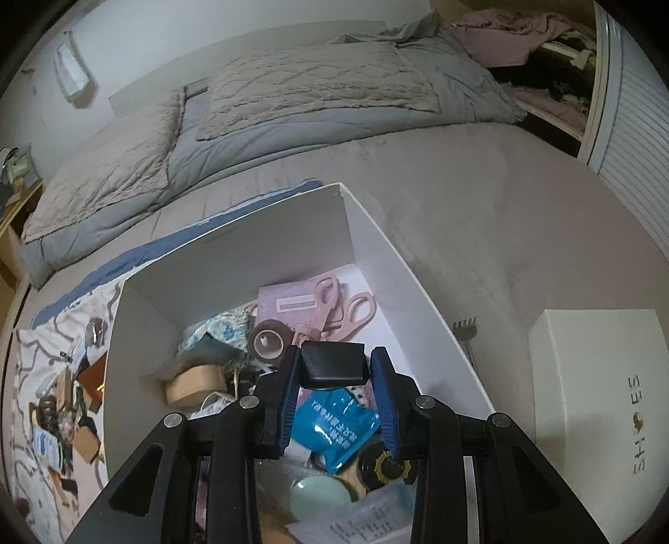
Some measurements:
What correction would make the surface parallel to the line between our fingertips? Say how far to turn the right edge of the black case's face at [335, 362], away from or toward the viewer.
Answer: Turn it toward the viewer by 1°
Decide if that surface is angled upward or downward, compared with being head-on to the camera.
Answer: Up
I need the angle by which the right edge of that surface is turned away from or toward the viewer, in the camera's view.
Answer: Away by 2°
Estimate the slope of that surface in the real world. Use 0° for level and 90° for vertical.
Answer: 15°
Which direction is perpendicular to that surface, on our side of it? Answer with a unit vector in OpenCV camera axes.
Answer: x=0.02, y=-0.76, z=-0.65
